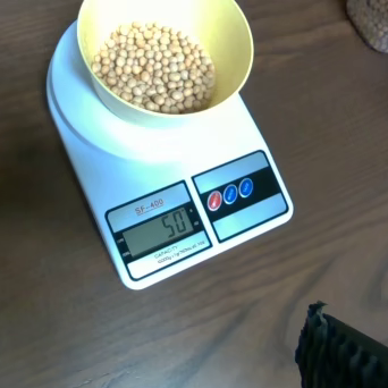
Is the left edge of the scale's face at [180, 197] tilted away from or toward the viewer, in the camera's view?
toward
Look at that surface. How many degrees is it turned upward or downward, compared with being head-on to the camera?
up by 11 degrees
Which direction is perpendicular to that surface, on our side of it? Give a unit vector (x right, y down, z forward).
x=0.33, y=-0.19, z=-0.93
